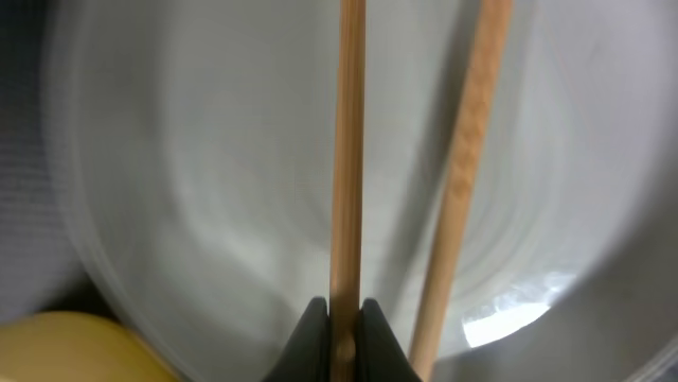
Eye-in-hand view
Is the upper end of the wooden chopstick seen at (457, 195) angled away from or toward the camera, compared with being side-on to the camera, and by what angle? Toward by 14°.
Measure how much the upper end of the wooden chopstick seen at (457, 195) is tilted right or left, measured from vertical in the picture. Right by 12°.
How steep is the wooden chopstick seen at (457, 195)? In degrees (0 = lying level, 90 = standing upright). 2°.
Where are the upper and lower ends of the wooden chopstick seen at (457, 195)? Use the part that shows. (497, 0) and (418, 379)
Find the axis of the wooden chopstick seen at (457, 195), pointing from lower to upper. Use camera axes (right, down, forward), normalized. (0.12, -0.96, -0.23)
